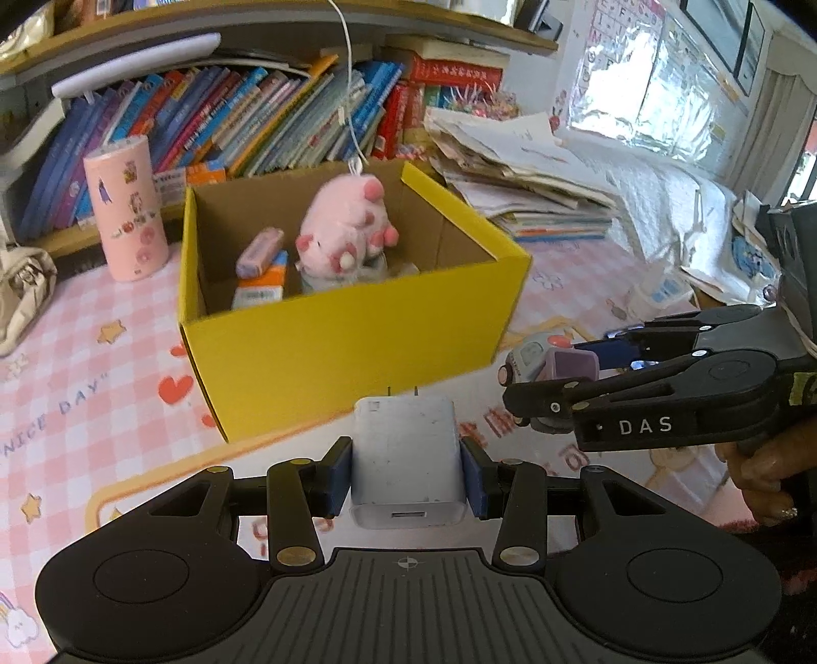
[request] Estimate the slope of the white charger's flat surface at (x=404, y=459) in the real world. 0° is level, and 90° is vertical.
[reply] 8 degrees
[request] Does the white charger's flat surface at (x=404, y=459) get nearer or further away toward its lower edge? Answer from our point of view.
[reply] Nearer
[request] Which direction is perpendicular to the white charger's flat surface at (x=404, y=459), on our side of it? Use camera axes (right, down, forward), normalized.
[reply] x=0.00, y=-0.70, z=-0.72
